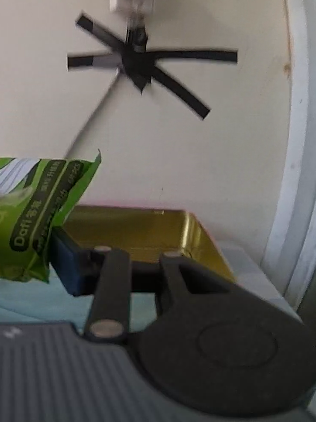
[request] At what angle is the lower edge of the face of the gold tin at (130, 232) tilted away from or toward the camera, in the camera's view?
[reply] away from the camera by 22 degrees
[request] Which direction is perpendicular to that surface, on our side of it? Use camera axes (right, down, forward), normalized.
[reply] (0.12, 0.31, -0.94)
